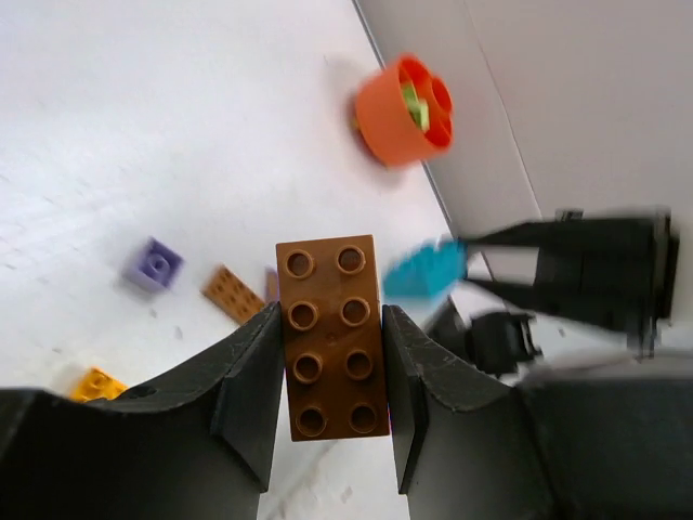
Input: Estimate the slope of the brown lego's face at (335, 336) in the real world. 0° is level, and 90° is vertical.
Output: 53 degrees.
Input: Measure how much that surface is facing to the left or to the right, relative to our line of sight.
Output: Left by 5 degrees.
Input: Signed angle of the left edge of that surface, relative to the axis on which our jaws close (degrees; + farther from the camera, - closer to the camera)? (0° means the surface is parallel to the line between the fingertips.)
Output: 2
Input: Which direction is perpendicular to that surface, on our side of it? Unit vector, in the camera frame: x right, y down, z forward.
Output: [-0.05, -0.08, -1.00]
